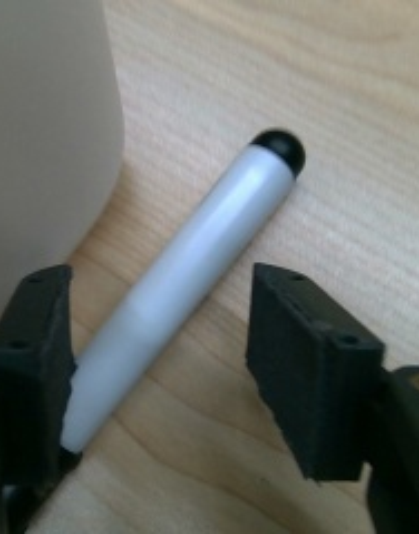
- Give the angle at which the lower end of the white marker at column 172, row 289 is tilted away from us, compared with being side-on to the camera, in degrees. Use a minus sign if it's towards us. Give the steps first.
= Ends: lower column 53, row 440; upper column 293, row 135
Axis, upper to lower (right, down, forward): x=-0.60, y=0.78, z=-0.20
Result: -8
